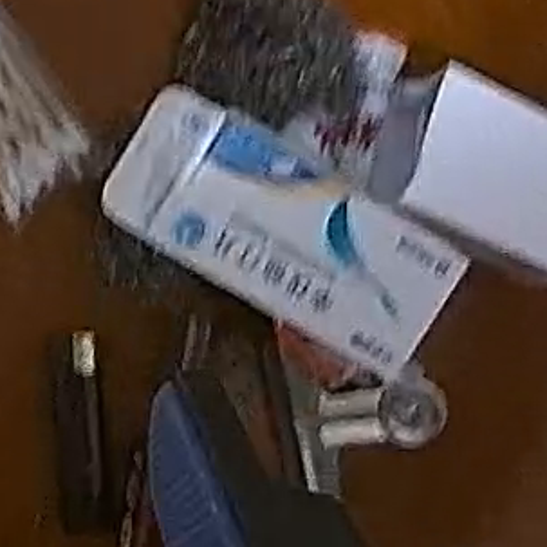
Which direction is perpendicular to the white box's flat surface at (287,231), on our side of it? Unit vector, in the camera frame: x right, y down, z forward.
x=0.34, y=0.15, z=-0.93
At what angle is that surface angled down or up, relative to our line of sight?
7° down
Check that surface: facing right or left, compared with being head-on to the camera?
right
